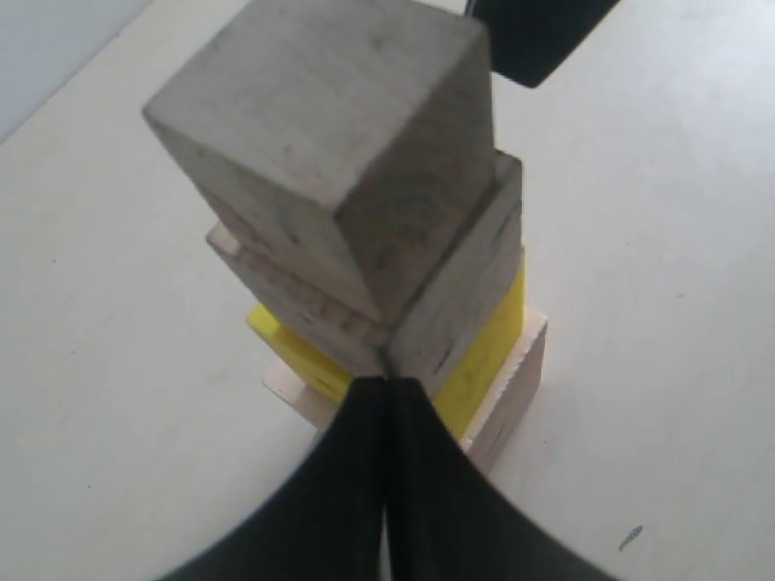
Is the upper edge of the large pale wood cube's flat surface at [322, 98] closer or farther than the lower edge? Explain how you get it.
Normal (right, down, forward): x=-0.15, y=-0.43, z=-0.89
Result: farther
